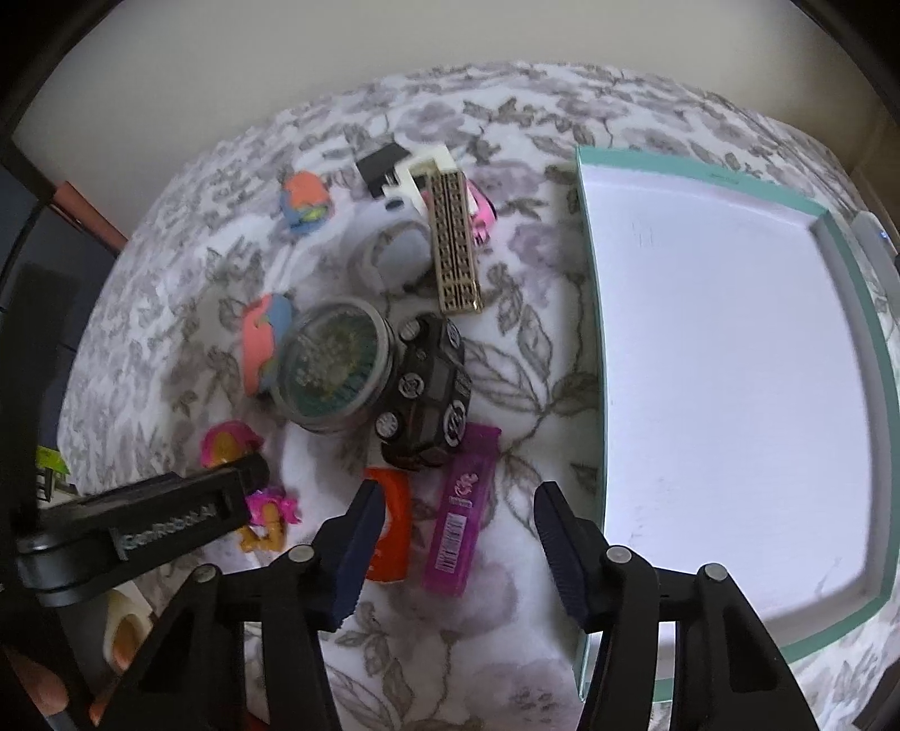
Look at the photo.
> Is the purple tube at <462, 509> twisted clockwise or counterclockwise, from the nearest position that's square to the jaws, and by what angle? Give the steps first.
Ends: upper <483, 424>; lower <440, 594>
Axis, lower to upper (right, down, forward): (0.24, -0.92, 0.32)
Fingers: (0.02, -0.17, 0.99)
Result: CW by 15°.
